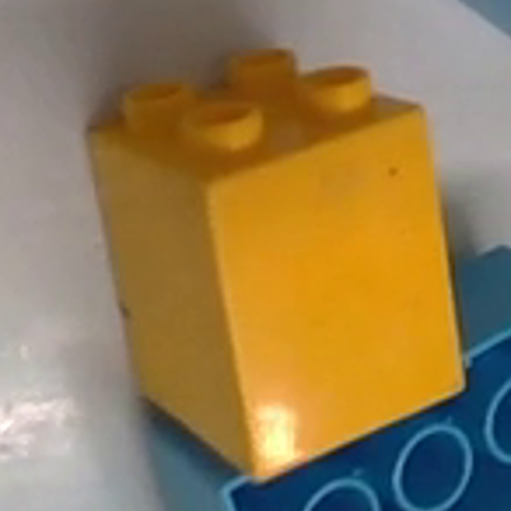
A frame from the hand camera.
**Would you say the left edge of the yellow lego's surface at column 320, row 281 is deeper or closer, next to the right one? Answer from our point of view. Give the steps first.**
Normal (right, down, forward): x=0.51, y=0.26, z=-0.82
Result: Closer

